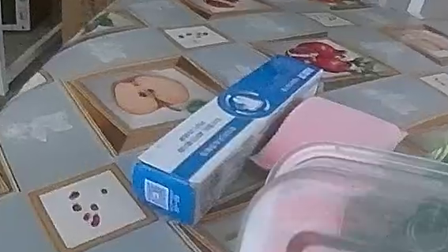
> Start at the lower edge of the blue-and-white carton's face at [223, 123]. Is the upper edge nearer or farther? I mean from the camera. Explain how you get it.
Normal (right, down, forward): x=0.08, y=-0.85, z=-0.53
Result: Farther.
